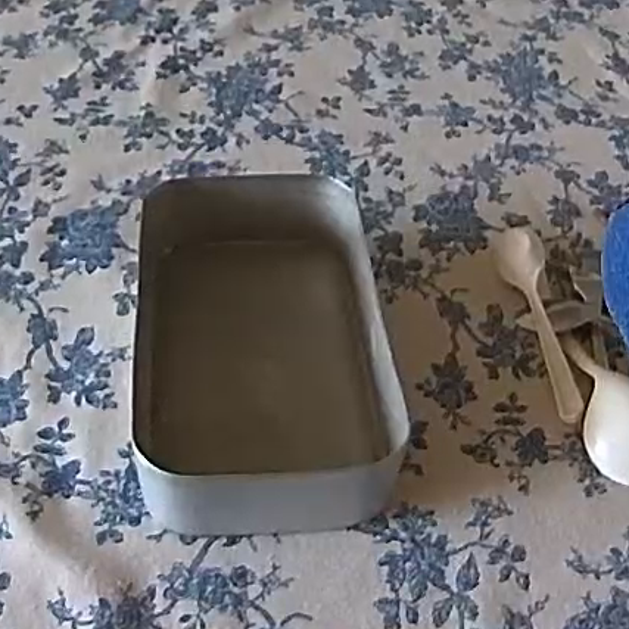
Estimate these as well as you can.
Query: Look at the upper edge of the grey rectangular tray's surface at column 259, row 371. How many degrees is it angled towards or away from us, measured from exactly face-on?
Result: Away from us by 39 degrees.
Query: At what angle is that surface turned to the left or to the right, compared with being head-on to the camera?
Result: To the right by 1 degree.
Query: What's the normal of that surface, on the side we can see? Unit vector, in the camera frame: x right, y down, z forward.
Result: [0.05, -0.68, -0.74]
